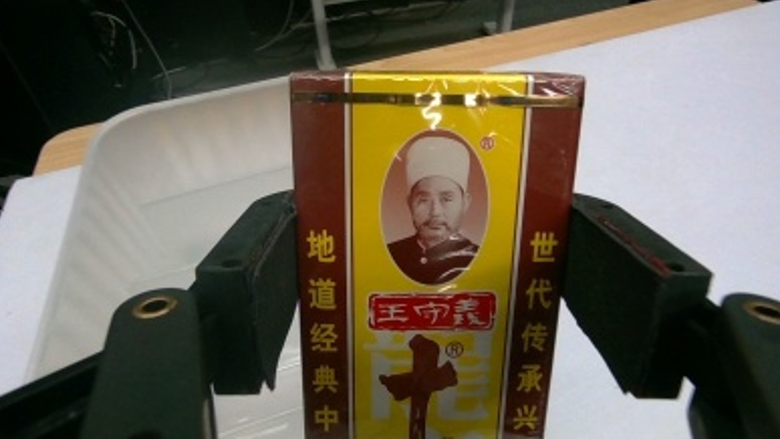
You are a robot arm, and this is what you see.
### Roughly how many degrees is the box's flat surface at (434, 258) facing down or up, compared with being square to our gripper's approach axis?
7 deg up

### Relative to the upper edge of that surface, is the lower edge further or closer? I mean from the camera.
Further

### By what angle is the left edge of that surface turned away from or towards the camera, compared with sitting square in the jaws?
0 deg

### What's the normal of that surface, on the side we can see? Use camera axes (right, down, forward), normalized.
(0.01, 0.23, -0.97)

